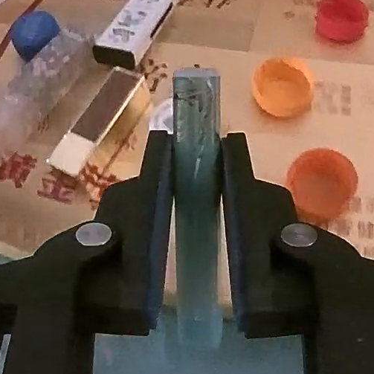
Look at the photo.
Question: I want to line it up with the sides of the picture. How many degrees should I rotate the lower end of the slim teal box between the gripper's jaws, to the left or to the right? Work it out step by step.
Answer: Ends: lower (x=201, y=347); upper (x=194, y=67)
Result: turn it left by 1 degree

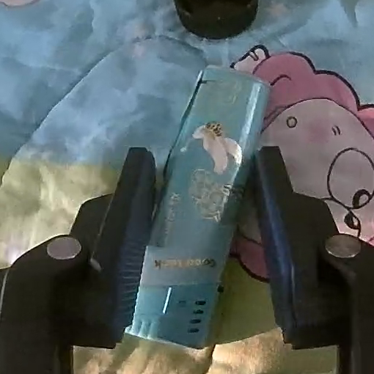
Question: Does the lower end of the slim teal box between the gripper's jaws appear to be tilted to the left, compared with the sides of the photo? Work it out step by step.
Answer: Ends: lower (x=158, y=341); upper (x=238, y=71)
Result: yes

